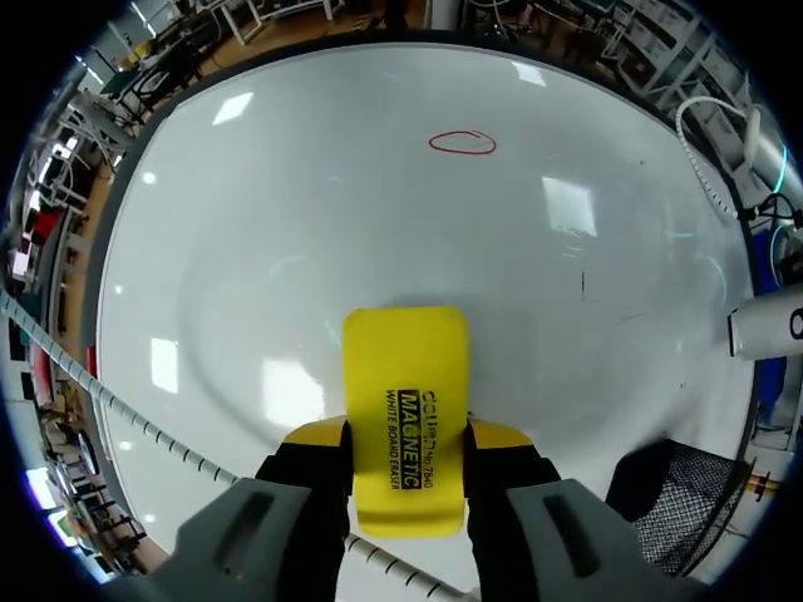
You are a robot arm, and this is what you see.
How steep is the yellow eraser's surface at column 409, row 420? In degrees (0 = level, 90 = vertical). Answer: 2 degrees
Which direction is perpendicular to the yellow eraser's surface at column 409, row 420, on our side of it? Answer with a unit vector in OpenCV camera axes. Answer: [-0.02, -0.15, -0.99]
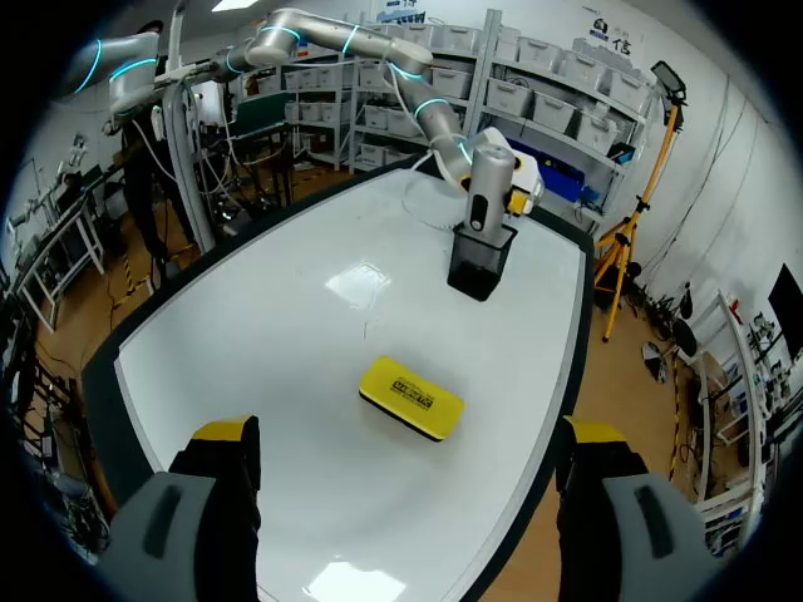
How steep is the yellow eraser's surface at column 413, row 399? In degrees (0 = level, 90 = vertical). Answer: 3 degrees
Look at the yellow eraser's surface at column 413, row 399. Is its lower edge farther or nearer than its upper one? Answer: nearer
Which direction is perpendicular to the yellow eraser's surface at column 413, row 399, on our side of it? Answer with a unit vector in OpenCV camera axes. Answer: [0.05, -0.64, -0.77]
